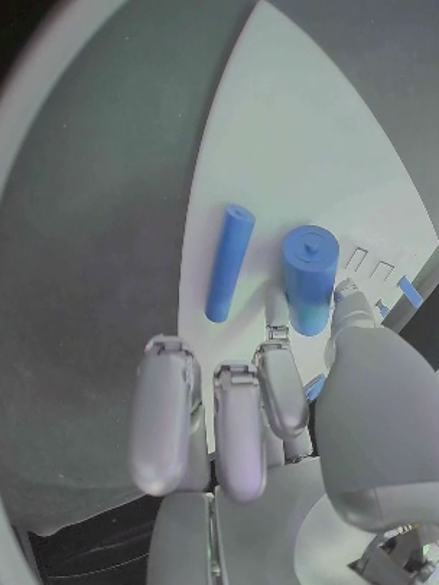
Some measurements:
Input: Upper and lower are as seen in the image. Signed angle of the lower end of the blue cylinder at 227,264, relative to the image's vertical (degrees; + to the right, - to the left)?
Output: -15
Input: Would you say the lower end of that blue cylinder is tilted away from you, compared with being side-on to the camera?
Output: Yes
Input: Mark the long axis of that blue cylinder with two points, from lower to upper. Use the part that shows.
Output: 213,321 and 244,208
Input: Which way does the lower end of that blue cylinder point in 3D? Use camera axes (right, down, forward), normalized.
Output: x=-0.23, y=0.79, z=0.57
